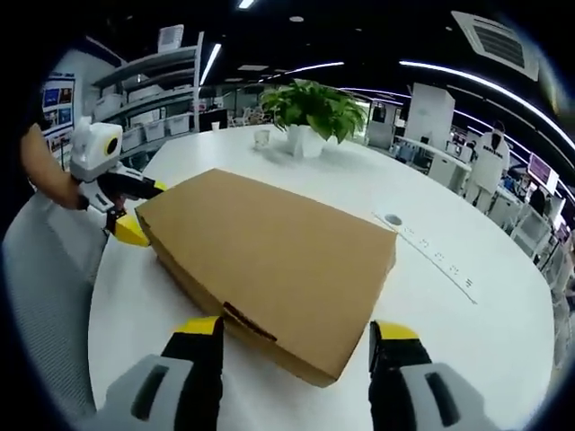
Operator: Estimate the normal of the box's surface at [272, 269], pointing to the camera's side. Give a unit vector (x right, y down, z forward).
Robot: (0.00, -0.82, -0.57)
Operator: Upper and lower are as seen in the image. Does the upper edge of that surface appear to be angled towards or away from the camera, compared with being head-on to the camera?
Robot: away
